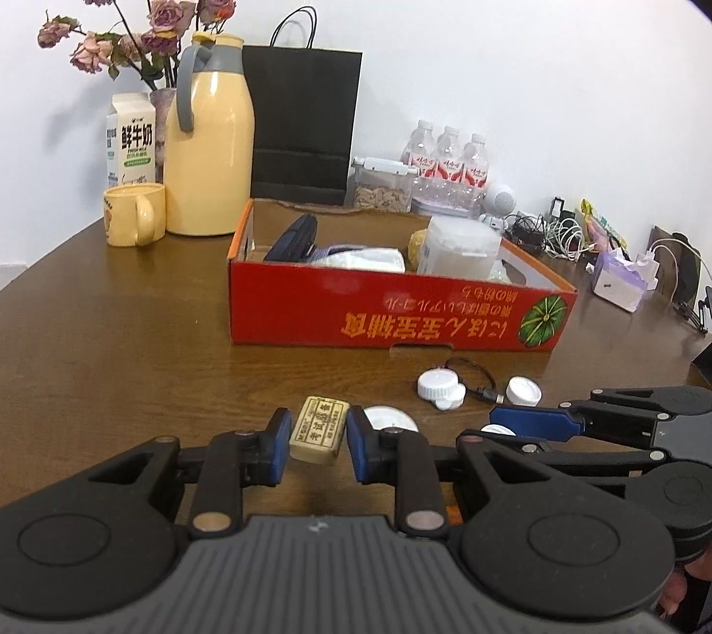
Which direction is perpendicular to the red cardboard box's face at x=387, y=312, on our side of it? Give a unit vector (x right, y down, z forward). x=0.18, y=0.54, z=-0.82
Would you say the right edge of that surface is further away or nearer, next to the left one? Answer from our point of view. further away
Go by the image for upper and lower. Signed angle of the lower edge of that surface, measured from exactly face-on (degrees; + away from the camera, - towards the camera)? 33
